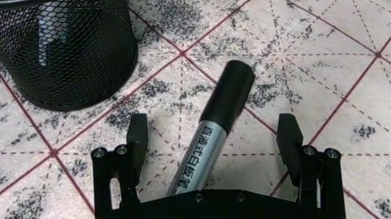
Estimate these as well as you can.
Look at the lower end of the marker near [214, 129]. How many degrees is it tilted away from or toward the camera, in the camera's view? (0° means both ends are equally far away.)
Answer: toward by 25°
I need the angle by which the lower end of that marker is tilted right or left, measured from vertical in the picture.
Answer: left by 26°
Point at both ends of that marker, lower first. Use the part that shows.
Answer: [179, 201] and [245, 63]
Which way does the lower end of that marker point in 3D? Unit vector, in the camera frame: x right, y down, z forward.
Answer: x=-0.44, y=0.79, z=-0.42
